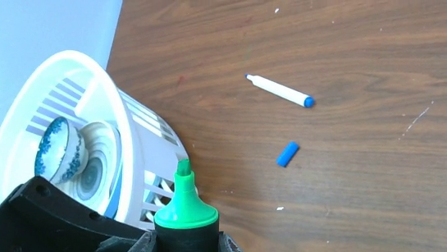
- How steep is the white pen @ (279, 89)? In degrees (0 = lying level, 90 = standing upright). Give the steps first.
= Ends: right (314, 104); left (245, 76)
Axis, left to right (right, down, forward): x=0.65, y=0.37, z=-0.67
Up: x=-0.55, y=-0.33, z=-0.76
Result: 1°
